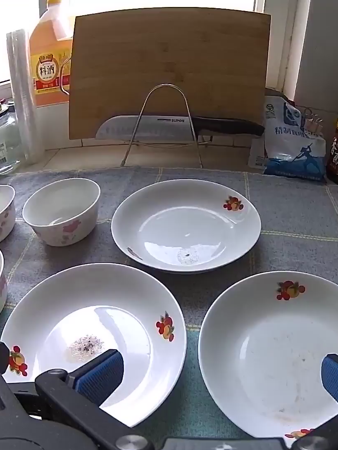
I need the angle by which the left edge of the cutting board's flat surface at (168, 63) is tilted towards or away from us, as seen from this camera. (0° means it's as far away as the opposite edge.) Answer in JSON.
{"direction": "away", "degrees": 5}
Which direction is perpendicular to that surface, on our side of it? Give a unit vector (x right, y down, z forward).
x=-0.07, y=0.33, z=-0.94
